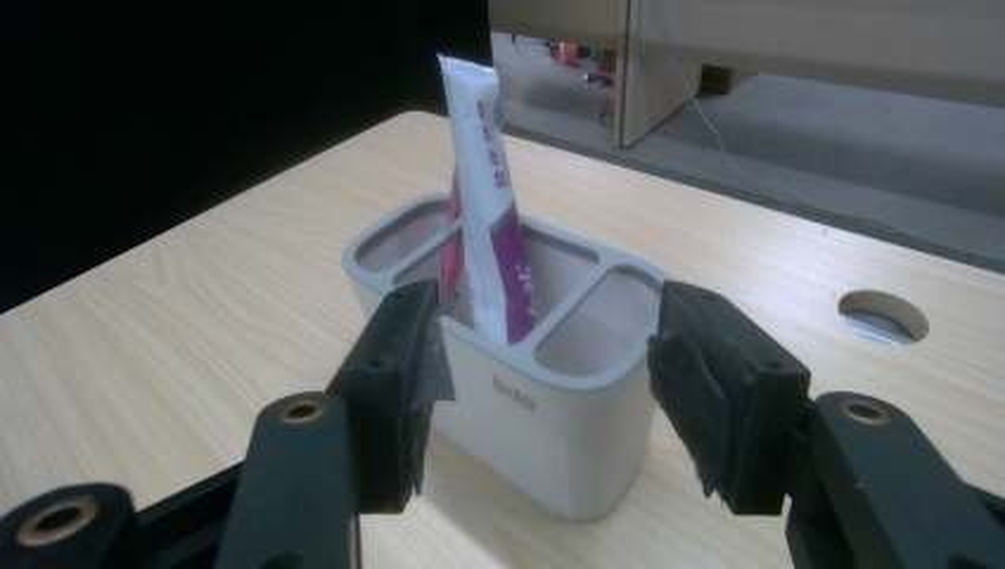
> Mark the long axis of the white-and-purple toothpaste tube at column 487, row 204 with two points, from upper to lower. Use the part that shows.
column 465, row 54 and column 507, row 343
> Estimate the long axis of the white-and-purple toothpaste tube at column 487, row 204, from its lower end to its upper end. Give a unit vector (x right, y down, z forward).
[-0.14, -0.96, -0.25]
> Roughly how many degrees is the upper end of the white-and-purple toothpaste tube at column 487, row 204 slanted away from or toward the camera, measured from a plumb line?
27 deg away from the camera
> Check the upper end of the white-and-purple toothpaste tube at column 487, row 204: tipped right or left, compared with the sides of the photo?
left
